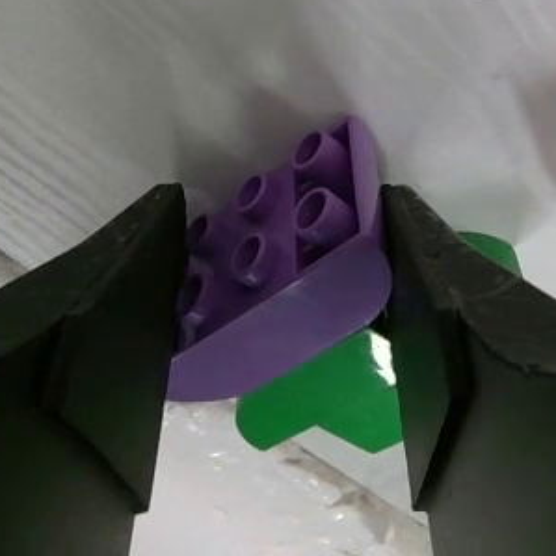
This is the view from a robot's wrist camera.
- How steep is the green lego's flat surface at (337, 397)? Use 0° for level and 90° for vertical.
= 4°.
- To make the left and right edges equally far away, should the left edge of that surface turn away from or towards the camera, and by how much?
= 0°.
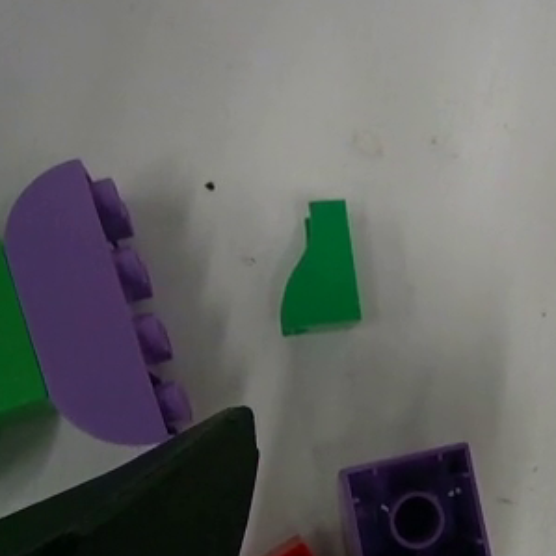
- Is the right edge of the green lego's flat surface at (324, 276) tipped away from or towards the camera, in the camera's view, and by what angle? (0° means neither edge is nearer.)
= 5° away.
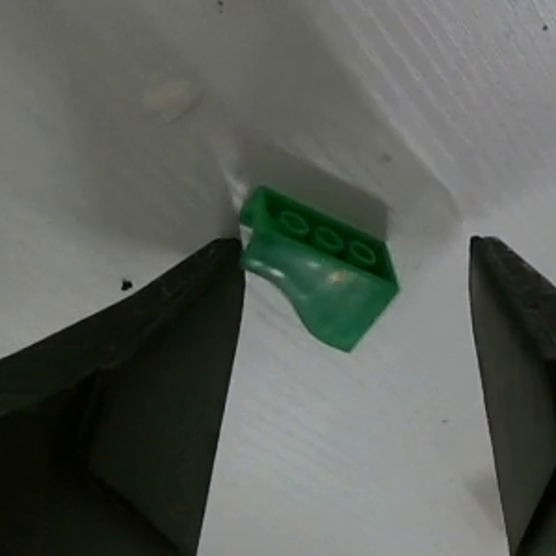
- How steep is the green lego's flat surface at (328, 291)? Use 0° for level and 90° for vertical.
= 3°.
